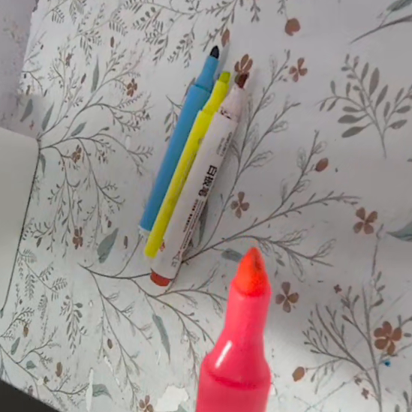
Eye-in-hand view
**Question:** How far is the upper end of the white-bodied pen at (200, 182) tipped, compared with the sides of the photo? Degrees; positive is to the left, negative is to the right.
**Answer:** -23

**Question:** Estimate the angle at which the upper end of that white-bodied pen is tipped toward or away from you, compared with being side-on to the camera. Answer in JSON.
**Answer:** {"direction": "toward", "degrees": 8}

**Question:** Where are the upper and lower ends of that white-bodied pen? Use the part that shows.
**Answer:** (245, 74) and (158, 285)

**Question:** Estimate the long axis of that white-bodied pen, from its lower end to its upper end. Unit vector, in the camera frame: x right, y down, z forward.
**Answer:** (0.41, -0.90, -0.16)

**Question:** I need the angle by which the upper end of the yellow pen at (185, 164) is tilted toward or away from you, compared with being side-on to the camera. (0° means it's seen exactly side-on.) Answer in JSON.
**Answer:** {"direction": "toward", "degrees": 5}

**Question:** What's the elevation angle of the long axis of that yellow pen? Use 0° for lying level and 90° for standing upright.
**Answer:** 3 degrees

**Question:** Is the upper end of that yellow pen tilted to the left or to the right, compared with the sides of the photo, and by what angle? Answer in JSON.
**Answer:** {"direction": "right", "degrees": 23}

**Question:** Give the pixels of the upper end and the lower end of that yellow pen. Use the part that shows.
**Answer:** (226, 69) and (146, 256)

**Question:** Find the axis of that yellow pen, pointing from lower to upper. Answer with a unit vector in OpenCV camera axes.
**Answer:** (0.42, -0.89, -0.14)

